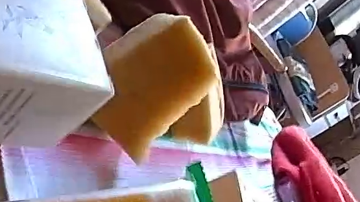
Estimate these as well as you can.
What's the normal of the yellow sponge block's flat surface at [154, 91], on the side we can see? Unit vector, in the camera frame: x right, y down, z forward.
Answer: x=0.05, y=0.30, z=-0.95
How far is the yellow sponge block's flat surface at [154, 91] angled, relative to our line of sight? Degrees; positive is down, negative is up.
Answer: 16
